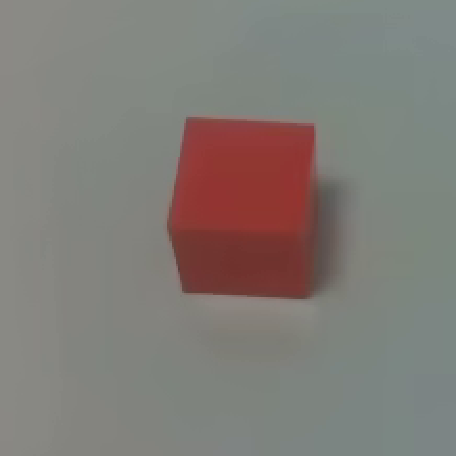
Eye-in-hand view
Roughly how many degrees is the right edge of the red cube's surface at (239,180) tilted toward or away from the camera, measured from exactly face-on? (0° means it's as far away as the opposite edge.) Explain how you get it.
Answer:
Normal (right, down, forward): (-0.07, -0.56, -0.83)
Result: Toward by 4 deg.
